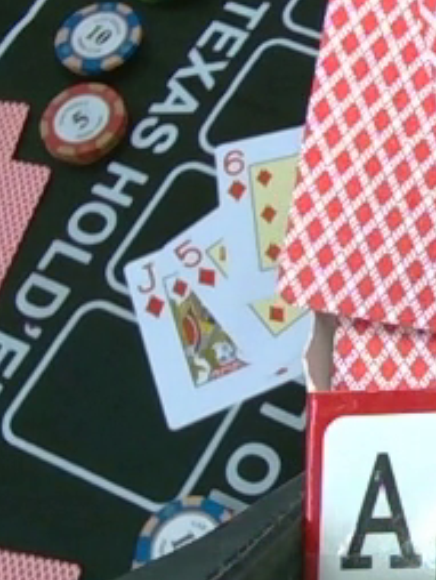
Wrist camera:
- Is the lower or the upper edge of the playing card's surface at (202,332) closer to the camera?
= The lower edge.
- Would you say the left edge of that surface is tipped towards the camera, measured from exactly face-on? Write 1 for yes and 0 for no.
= 0
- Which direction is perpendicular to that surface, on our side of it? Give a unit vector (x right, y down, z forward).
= x=-0.39, y=-0.41, z=-0.83
